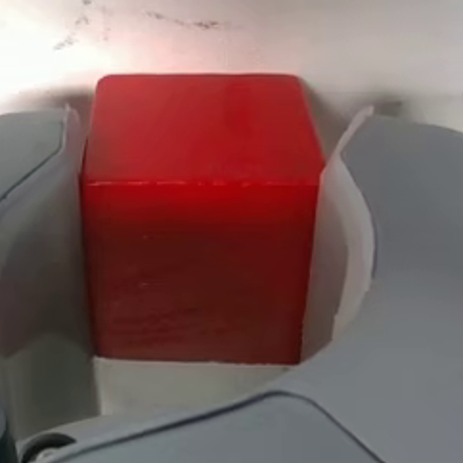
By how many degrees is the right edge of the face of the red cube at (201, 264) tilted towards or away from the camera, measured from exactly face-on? 4 degrees away
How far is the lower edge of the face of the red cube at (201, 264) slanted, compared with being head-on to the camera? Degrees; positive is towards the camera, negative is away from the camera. -36
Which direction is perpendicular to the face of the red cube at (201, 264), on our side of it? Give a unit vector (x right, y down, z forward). (0.10, 0.55, -0.83)
